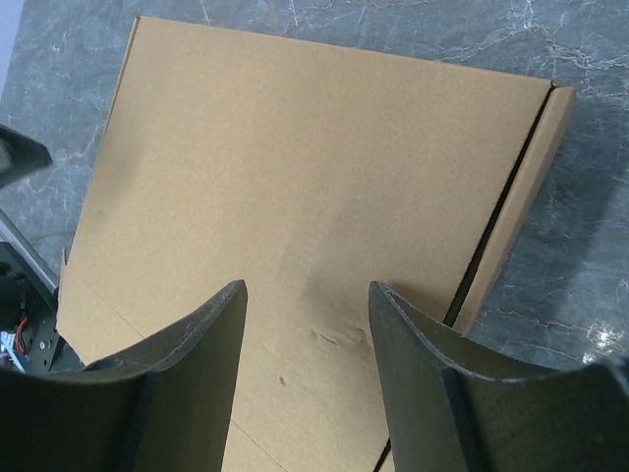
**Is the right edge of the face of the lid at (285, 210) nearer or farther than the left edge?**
Nearer

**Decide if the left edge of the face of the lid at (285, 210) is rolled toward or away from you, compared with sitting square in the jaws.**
Away from me

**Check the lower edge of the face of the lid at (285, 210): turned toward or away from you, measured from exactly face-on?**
Toward me

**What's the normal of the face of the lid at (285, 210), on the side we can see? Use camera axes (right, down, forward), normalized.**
[-0.52, -0.08, -0.85]

